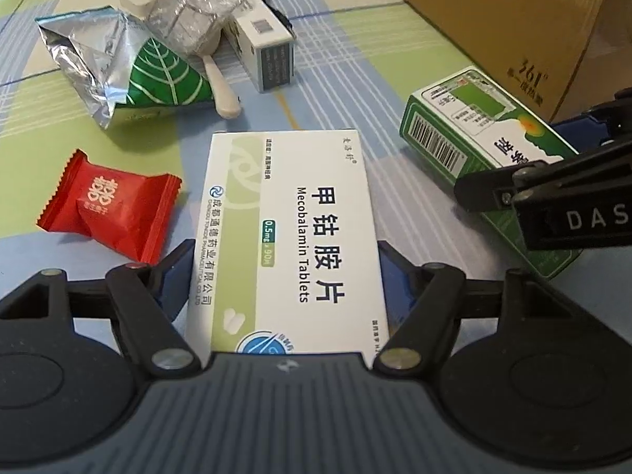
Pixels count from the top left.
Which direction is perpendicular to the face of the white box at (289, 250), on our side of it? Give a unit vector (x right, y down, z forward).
[0.02, -0.50, -0.87]
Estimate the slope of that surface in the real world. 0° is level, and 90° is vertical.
2°
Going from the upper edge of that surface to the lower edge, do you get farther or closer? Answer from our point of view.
closer
